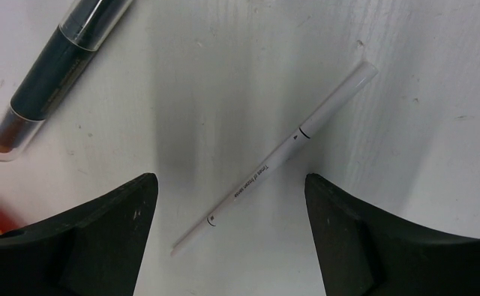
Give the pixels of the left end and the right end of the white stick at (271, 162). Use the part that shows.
(171, 255) and (374, 66)
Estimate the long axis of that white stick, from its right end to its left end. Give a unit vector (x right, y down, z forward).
(-0.64, 0.65, 0.41)
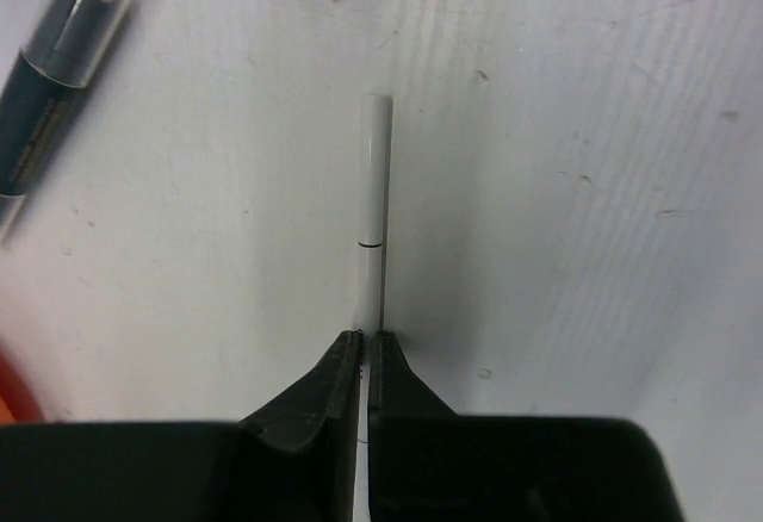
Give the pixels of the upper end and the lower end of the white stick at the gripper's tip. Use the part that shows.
(376, 94) and (367, 345)
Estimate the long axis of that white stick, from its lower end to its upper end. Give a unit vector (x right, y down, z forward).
(0.04, -0.92, -0.39)
